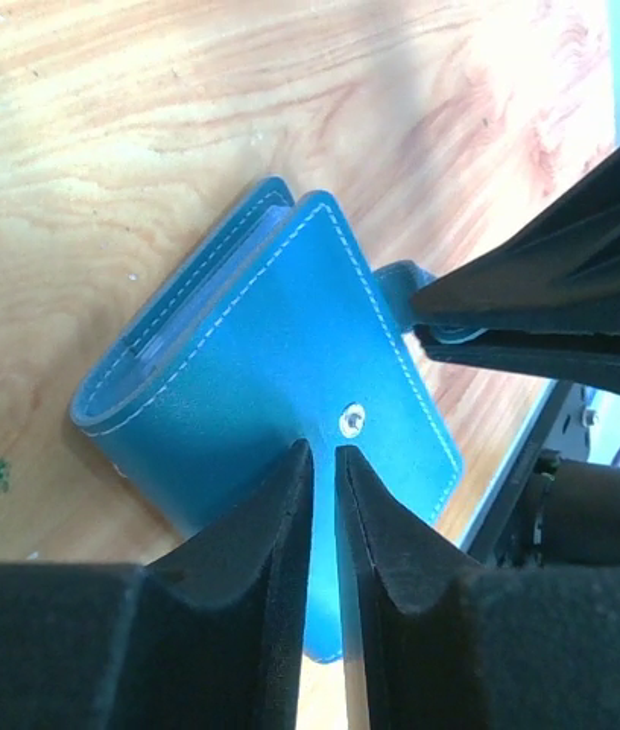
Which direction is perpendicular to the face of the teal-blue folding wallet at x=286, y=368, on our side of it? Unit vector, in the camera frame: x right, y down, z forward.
x=0.71, y=0.12, z=-0.69
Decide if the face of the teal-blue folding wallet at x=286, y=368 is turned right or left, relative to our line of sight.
Right.
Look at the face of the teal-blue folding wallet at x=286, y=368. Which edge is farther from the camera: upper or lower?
Lower.
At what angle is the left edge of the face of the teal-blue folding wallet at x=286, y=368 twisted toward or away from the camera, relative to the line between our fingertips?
Toward by 47 degrees.
